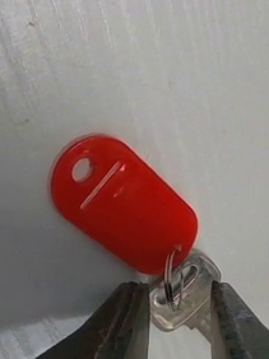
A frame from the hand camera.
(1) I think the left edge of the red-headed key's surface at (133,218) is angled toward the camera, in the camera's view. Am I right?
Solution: Yes.
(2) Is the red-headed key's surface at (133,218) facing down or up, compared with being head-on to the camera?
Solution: Down.
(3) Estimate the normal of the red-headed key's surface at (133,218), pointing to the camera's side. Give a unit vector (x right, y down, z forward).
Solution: (0.45, 0.34, -0.83)
